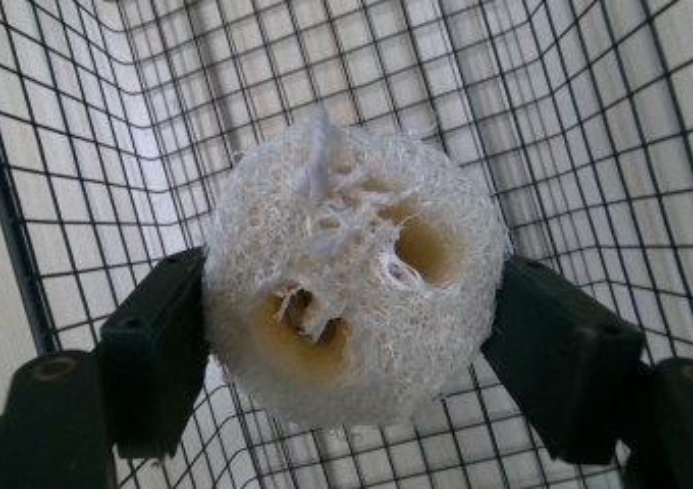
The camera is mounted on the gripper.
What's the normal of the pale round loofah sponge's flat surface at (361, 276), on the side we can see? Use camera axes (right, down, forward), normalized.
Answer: [0.06, 0.13, -0.99]
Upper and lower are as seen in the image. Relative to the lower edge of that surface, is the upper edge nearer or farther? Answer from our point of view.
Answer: Nearer.
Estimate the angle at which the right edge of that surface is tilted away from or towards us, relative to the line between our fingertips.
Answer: 3° towards.
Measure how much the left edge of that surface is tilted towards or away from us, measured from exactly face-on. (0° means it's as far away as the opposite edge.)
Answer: 5° towards.
